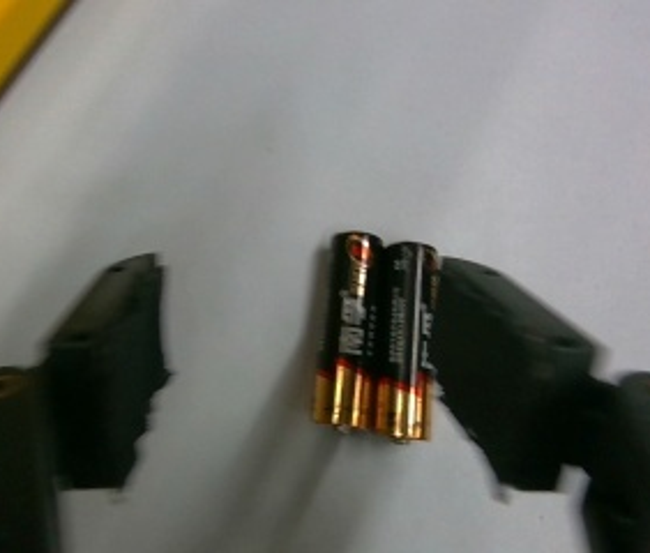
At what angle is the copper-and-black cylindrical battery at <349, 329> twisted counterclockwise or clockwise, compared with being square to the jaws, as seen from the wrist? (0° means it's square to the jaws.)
7° clockwise
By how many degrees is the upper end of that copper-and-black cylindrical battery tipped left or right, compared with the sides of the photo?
4° right
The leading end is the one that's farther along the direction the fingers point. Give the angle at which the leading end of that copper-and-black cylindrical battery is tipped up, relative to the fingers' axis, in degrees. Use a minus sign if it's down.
59
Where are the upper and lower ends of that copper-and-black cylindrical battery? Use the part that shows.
<355, 233> and <343, 429>
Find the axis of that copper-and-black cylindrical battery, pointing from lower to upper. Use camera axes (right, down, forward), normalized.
(0.07, -0.97, 0.23)
